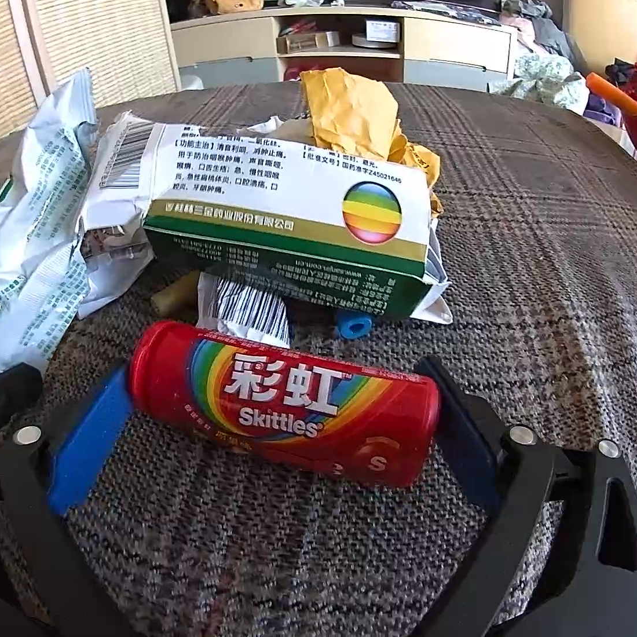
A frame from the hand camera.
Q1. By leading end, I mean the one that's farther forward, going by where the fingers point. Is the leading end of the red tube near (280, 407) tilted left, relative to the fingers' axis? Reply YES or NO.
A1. YES

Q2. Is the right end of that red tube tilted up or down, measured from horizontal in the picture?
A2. Down.

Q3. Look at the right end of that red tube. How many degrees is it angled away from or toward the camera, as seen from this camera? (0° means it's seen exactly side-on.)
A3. 12° toward.

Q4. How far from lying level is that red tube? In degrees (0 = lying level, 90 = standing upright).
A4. 2°.

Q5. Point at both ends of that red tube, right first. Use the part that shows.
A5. (430, 444) and (133, 354)

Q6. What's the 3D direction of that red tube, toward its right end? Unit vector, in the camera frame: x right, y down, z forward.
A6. [0.96, 0.23, -0.14]

